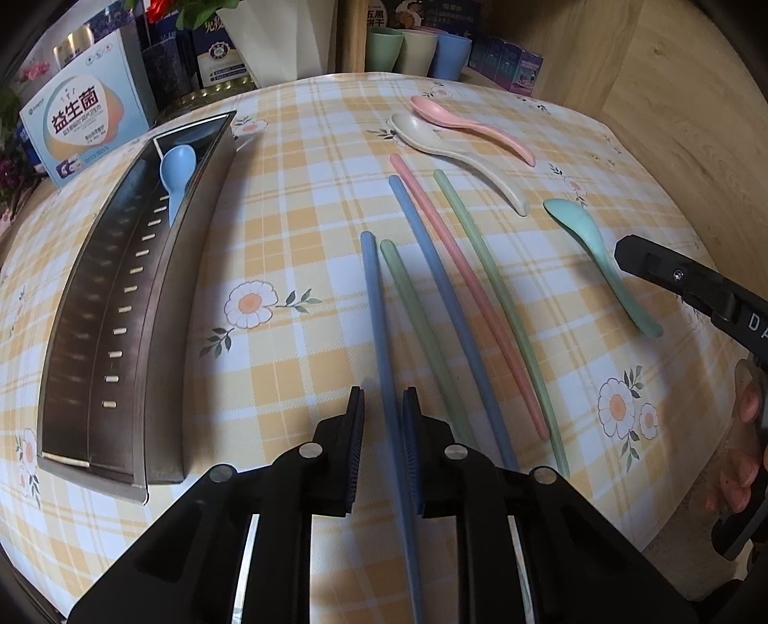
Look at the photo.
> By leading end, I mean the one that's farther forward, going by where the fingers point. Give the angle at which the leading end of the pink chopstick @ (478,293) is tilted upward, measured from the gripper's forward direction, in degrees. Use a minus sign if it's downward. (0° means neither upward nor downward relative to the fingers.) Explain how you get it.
Ends: upper (392,155); lower (546,440)
Axis, lower to upper (right, down, forward): (-0.32, -0.84, 0.43)
Fingers: (-0.02, -0.24, 0.97)
Result: 49
